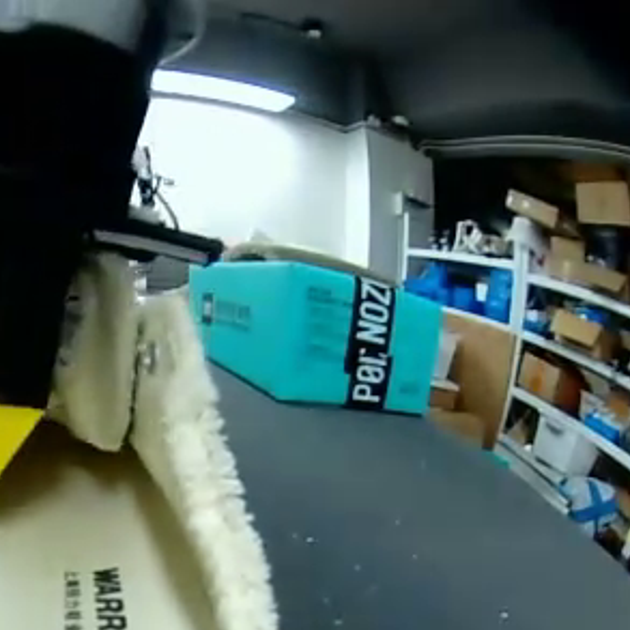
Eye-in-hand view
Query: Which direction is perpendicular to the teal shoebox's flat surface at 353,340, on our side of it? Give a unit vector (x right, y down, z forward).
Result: x=0.52, y=0.10, z=-0.85
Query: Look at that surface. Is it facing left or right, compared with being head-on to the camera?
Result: Right.
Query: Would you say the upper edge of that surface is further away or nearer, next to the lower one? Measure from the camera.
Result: Nearer.
